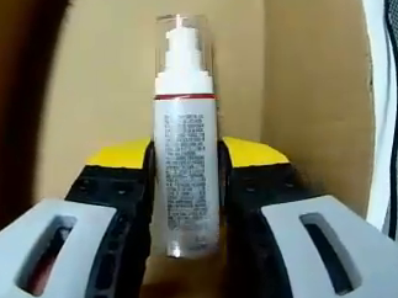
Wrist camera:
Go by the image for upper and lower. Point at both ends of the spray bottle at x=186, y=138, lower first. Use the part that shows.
x=193, y=258 and x=181, y=15
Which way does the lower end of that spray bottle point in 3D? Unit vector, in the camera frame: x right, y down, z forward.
x=0.06, y=1.00, z=-0.03
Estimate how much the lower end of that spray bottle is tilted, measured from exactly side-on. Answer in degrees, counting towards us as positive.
5
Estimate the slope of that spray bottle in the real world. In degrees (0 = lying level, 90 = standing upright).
7 degrees
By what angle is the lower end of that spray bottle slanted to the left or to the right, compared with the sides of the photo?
3 degrees right
